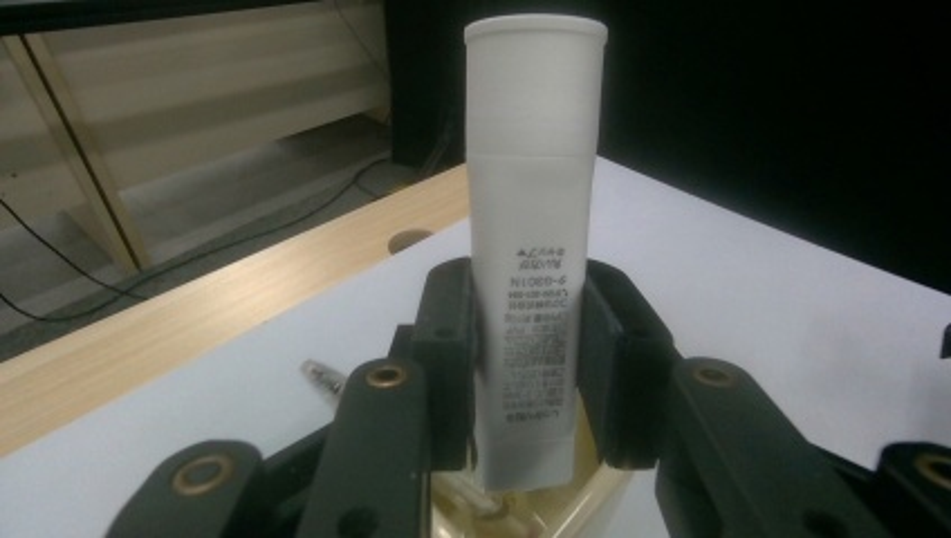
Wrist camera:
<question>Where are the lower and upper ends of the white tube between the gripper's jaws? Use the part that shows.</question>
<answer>(521, 492) and (535, 16)</answer>
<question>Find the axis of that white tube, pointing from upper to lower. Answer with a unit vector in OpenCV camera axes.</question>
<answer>[0.00, 0.96, 0.27]</answer>
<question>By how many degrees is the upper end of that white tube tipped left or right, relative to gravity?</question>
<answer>8° left</answer>
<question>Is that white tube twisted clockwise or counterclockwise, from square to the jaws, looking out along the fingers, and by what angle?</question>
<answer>0°</answer>
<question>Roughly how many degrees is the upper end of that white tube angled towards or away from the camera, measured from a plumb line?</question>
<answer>23° away</answer>
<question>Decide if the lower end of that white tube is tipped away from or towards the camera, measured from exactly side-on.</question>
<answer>away</answer>
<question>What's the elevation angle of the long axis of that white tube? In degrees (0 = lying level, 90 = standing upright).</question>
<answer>66°</answer>
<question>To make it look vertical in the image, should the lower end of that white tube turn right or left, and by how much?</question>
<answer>turn it 2° right</answer>
